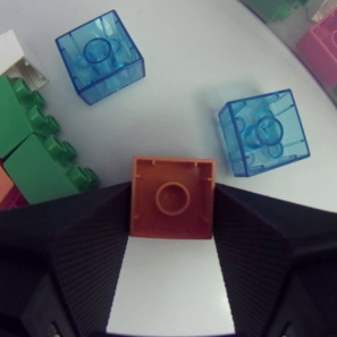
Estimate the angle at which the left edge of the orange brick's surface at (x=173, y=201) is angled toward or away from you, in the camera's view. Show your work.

Normal (right, down, forward): (0.01, -0.03, -1.00)
Result: 2 degrees toward

